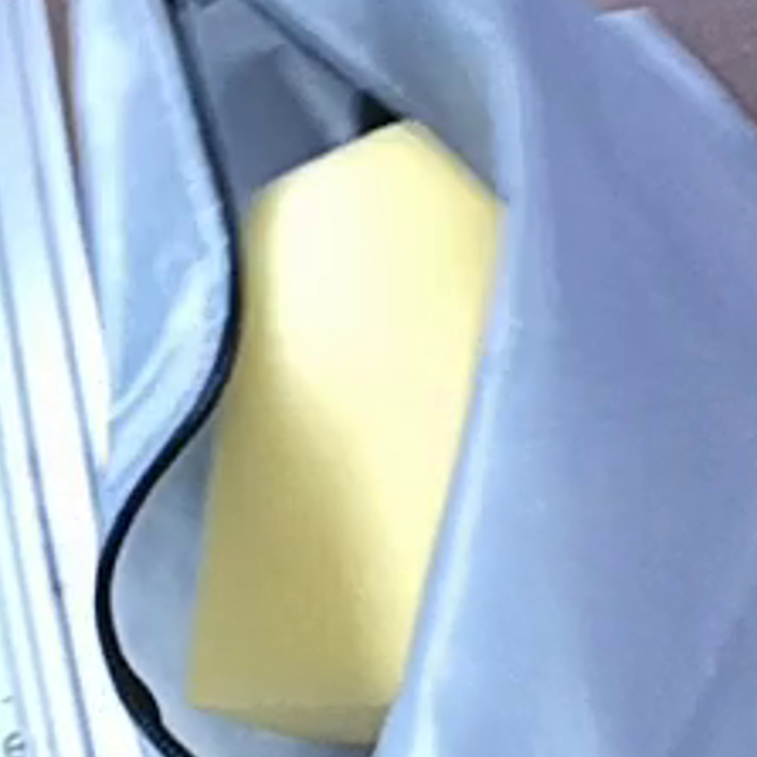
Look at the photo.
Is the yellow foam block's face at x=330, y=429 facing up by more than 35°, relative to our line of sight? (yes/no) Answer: No
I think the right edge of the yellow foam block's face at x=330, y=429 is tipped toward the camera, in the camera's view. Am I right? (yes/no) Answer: Yes
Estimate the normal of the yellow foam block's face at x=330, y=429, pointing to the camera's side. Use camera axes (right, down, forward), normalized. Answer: x=-0.52, y=-0.31, z=-0.80
